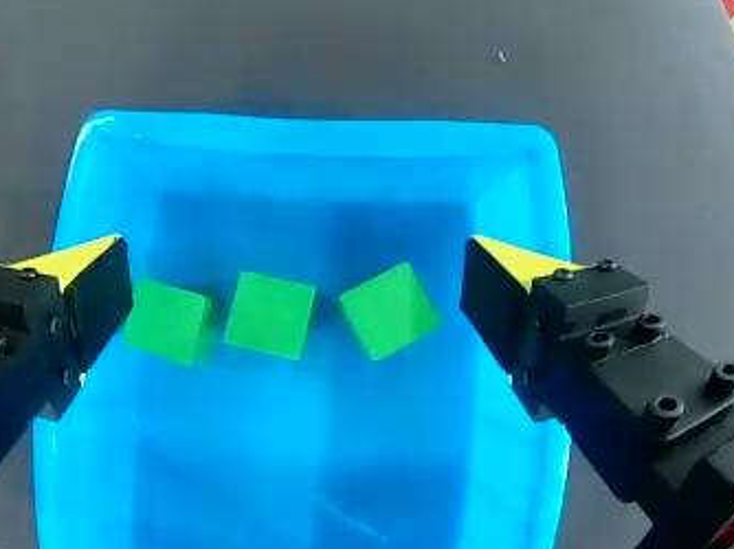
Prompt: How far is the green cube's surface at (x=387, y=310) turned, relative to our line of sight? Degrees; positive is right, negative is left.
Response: 9

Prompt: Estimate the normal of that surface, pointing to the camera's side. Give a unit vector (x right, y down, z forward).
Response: (0.11, -0.06, -0.99)

